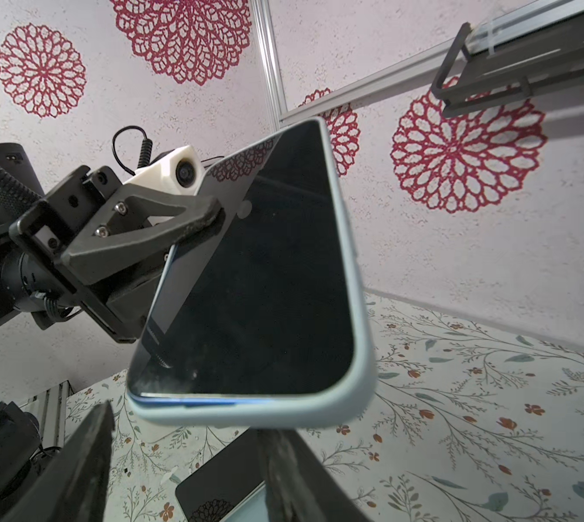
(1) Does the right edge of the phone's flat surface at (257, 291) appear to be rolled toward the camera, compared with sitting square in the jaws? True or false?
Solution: True
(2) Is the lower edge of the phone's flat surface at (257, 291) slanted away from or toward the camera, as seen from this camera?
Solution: Toward the camera
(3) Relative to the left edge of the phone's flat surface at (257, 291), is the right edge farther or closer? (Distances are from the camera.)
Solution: Closer
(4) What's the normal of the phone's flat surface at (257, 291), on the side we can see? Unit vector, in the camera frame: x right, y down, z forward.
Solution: x=-0.36, y=-0.67, z=-0.65
